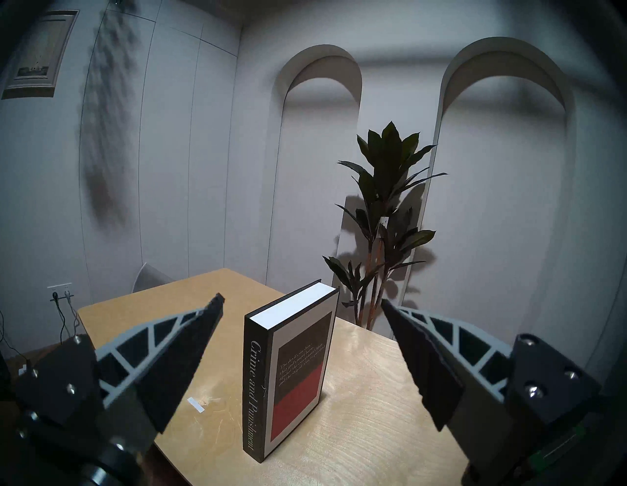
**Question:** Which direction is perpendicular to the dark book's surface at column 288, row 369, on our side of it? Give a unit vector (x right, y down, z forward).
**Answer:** [0.82, 0.24, -0.53]

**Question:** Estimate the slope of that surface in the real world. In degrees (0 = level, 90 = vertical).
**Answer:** 90°.

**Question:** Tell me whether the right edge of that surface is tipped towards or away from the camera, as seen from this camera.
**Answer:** Away from the camera.

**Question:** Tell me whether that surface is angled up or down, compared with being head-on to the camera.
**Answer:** Down.

